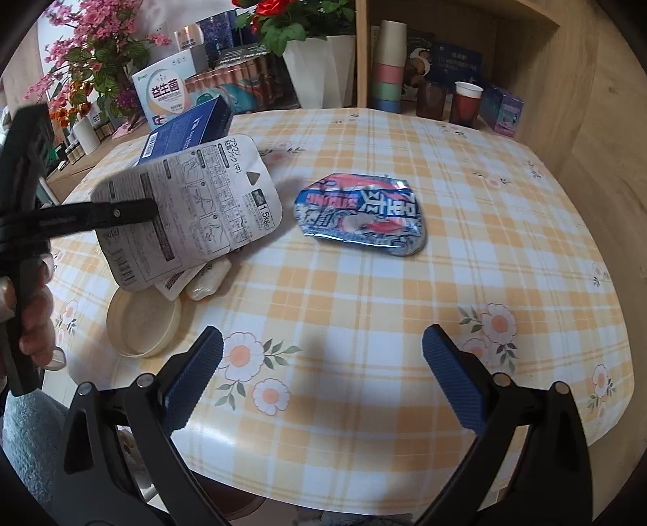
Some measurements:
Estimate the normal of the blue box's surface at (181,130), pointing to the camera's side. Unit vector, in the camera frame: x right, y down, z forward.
(-0.37, -0.09, -0.92)
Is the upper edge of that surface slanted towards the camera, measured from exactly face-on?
nope
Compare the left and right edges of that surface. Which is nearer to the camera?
right
